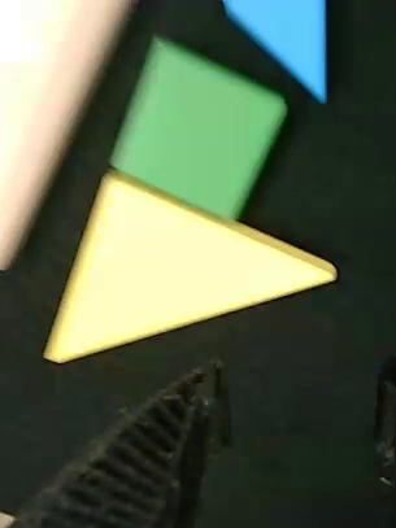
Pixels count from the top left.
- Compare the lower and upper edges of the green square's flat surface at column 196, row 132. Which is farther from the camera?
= the lower edge
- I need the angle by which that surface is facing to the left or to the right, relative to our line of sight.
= to the left by 8°
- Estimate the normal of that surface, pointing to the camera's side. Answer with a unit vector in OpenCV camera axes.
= (-0.14, 0.45, -0.88)
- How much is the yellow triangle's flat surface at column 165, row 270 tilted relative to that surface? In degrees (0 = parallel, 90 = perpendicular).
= 1°
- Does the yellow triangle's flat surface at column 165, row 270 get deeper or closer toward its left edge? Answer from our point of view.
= deeper
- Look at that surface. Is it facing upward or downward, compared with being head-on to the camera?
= downward
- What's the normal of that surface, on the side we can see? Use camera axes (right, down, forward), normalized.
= (-0.16, 0.45, -0.88)
